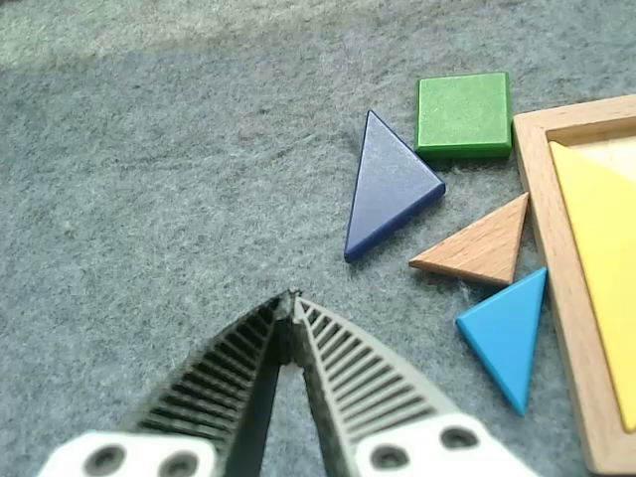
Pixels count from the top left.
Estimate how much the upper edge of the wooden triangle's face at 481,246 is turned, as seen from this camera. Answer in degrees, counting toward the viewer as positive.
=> -20
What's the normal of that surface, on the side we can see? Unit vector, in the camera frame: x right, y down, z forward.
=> (-0.25, -0.35, -0.90)
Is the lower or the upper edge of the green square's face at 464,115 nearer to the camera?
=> the lower edge
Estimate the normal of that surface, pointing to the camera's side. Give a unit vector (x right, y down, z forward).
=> (-0.26, -0.36, -0.90)
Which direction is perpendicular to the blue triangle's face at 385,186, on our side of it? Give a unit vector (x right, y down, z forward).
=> (-0.25, -0.35, -0.90)
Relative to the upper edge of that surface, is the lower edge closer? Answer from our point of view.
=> yes
